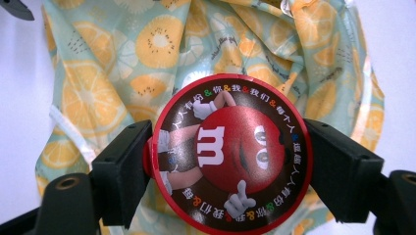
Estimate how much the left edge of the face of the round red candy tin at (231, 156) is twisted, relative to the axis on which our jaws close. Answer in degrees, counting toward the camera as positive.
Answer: 3
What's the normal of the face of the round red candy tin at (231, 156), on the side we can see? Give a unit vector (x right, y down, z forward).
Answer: x=0.06, y=-0.16, z=-0.98
